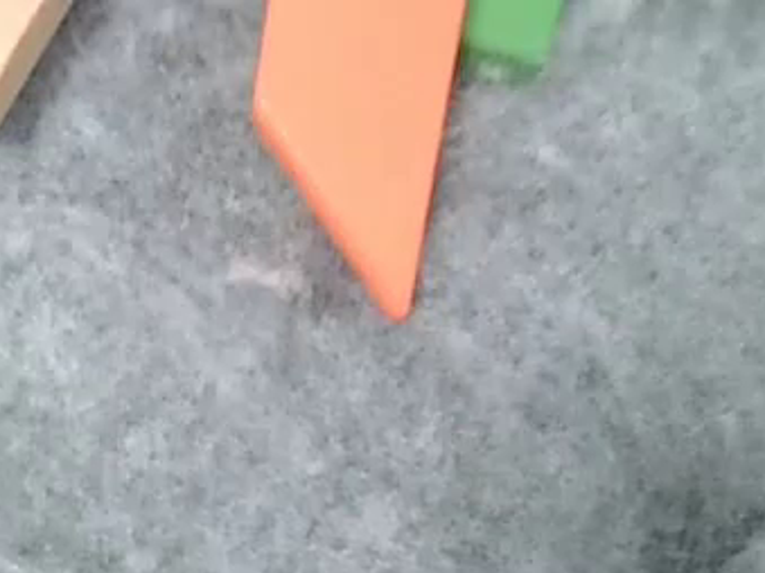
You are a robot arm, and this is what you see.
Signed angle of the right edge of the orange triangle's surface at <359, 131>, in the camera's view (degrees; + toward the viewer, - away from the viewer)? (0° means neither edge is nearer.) -19
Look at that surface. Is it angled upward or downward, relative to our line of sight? Up
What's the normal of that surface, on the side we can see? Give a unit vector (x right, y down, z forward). [0.32, -0.26, -0.91]
